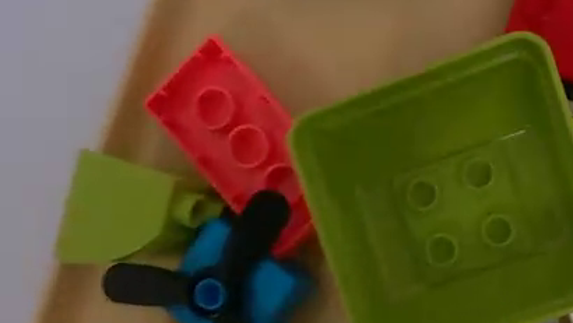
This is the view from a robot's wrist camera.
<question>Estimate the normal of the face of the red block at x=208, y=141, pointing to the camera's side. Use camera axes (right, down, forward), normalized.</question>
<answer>(-0.37, -0.21, -0.91)</answer>
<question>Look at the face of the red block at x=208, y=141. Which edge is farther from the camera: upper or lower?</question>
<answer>The upper edge.</answer>
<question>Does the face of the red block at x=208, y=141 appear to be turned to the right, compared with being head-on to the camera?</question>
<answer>No.</answer>
